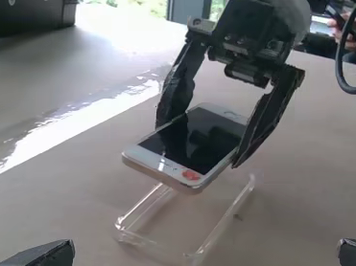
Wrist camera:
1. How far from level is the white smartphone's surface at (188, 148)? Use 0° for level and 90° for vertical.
4 degrees
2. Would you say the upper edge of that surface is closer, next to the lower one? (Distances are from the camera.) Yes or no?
No
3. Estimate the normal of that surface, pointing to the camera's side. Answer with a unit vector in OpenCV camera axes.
(0.10, -0.87, -0.48)
